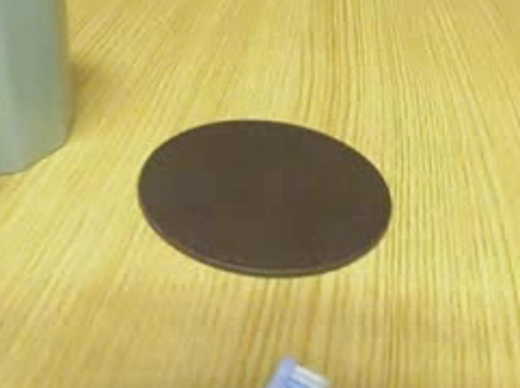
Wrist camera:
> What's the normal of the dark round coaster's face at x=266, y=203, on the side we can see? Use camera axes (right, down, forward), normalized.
[0.09, -0.77, -0.63]
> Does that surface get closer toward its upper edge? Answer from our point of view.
no
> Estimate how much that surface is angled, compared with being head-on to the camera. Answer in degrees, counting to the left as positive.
-8
